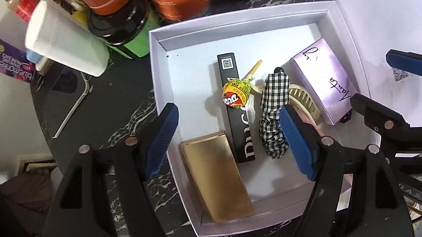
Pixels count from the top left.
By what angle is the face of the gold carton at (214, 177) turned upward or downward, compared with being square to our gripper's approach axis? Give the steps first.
Normal (right, down, forward): [-0.07, 0.07, -1.00]
Fingers: [0.07, -0.57, 0.82]
Result: up by 31 degrees

